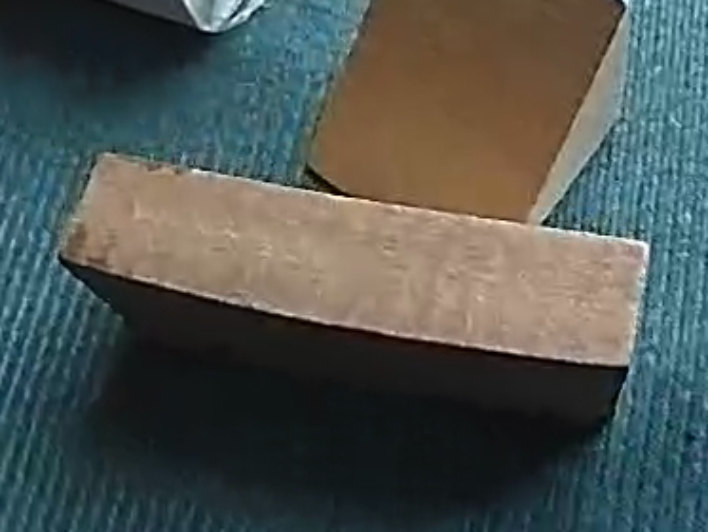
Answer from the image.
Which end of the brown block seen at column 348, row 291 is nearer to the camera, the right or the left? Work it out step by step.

Ends: right column 636, row 339; left column 63, row 226
Axis, left to right (right, down, forward): x=0.96, y=0.19, z=-0.23
Result: The right end

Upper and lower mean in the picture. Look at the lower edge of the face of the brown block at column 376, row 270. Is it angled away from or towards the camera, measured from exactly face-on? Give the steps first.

Normal (right, down, forward): x=-0.16, y=-0.34, z=-0.93
Result: Towards the camera

